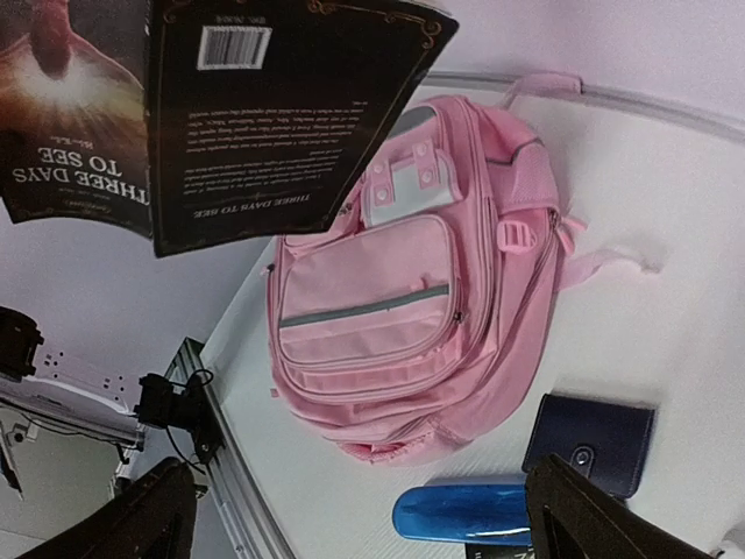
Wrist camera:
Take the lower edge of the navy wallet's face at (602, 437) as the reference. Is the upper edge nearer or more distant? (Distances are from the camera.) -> More distant.
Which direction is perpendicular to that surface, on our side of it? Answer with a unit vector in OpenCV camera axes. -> [-0.61, -0.48, -0.63]
